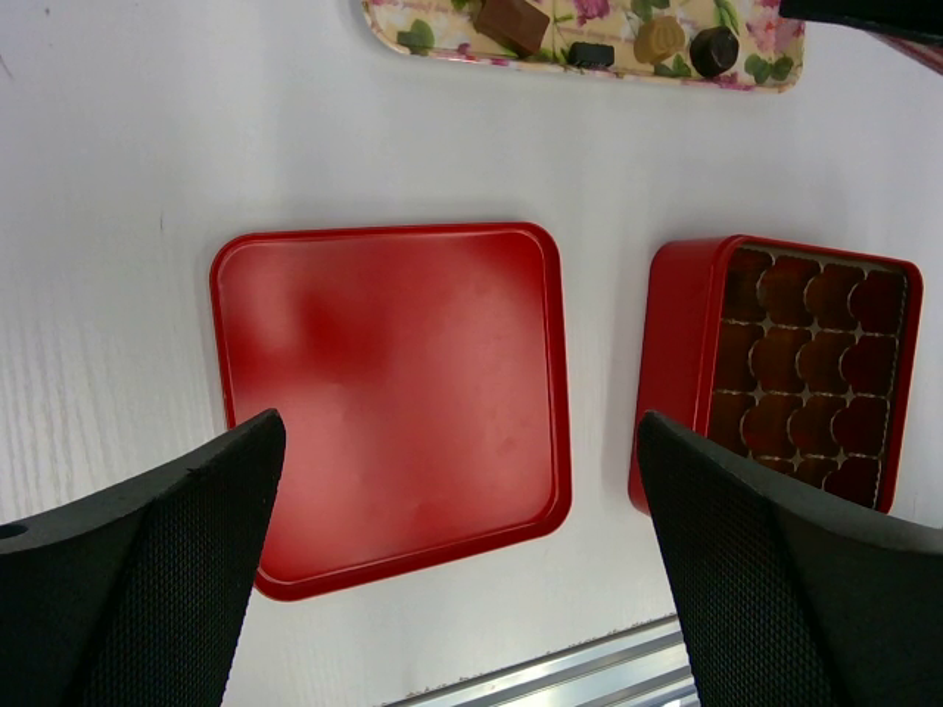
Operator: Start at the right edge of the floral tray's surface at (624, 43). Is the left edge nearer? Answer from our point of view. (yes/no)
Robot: Yes.
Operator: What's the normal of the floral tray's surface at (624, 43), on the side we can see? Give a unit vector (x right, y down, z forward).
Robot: [0.38, 0.13, -0.91]
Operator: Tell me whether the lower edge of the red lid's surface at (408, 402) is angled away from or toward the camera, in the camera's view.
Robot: Away.
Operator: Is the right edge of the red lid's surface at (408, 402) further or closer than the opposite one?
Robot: Further.
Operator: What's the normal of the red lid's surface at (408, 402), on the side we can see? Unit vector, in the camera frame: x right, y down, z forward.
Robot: [0.38, 0.11, -0.92]
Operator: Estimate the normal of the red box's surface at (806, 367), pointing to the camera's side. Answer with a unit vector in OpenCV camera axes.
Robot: [0.35, 0.12, -0.93]
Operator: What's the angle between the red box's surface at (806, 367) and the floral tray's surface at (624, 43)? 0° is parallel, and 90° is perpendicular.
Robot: 2°.
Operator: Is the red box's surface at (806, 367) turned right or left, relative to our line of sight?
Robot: Right.
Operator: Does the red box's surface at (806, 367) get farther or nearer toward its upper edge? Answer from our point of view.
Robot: Nearer.
